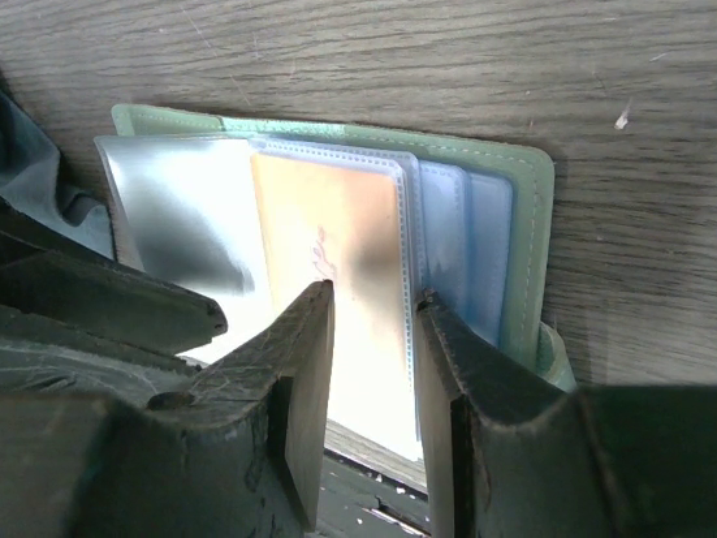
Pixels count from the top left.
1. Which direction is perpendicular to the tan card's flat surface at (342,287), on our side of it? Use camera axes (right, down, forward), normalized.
[-0.62, 0.42, -0.66]
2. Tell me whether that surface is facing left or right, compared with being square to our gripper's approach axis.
left
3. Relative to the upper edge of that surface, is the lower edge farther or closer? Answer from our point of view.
farther
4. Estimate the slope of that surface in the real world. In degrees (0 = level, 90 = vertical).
2°
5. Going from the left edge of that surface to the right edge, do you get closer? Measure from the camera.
yep
